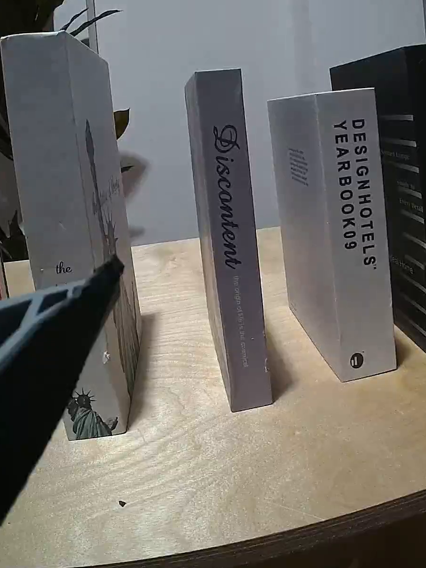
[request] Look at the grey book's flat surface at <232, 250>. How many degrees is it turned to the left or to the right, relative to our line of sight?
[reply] 6 degrees to the right
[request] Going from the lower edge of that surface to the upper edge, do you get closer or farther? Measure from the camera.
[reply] closer
